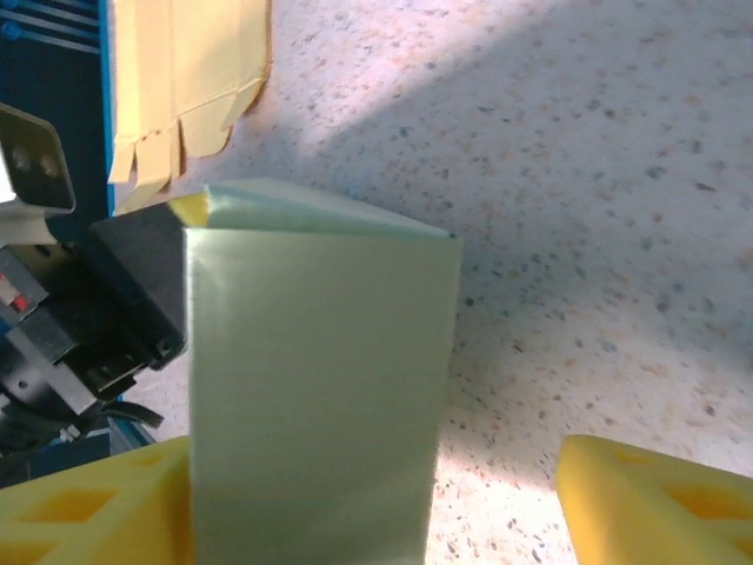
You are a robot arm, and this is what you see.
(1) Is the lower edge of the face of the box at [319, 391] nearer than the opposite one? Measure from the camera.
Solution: No.
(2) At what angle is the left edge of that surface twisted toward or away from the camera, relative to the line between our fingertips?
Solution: Toward the camera by 11°.
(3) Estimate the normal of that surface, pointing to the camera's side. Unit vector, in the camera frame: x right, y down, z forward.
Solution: x=0.17, y=0.19, z=-0.97
